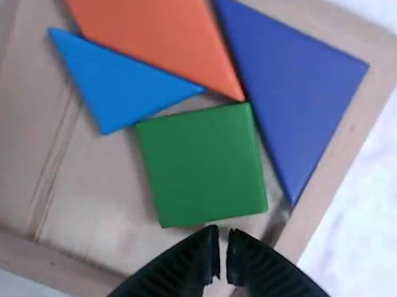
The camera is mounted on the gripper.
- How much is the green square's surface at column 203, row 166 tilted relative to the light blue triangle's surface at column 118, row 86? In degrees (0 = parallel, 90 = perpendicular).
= 2°
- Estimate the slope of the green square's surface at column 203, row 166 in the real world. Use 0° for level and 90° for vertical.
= 1°
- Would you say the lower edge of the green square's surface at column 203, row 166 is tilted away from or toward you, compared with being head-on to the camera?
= away
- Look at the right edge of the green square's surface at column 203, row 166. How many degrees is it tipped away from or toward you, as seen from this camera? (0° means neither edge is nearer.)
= 8° toward
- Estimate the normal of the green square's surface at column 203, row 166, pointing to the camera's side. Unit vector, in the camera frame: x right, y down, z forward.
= (-0.15, 0.20, -0.97)
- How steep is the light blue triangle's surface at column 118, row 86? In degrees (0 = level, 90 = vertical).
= 2°
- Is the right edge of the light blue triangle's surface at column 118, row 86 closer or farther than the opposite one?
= closer
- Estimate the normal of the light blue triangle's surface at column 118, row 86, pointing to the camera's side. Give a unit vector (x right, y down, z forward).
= (-0.16, 0.23, -0.96)
